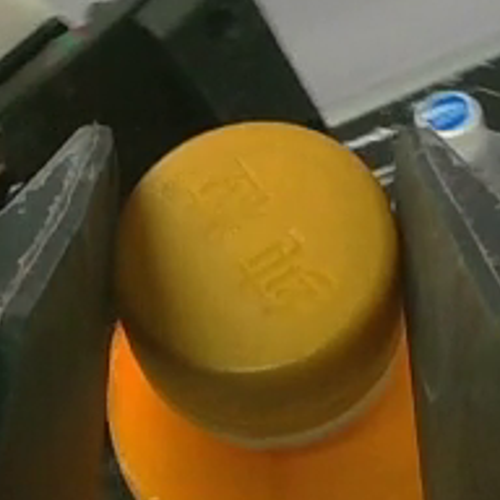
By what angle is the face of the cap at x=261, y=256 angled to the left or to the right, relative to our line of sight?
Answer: 7 degrees left.
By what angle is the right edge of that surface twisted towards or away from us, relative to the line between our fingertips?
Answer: 5 degrees towards.
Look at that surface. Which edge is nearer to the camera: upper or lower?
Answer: Lower.
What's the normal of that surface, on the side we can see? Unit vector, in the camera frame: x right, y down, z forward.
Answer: x=-0.12, y=-0.41, z=-0.91
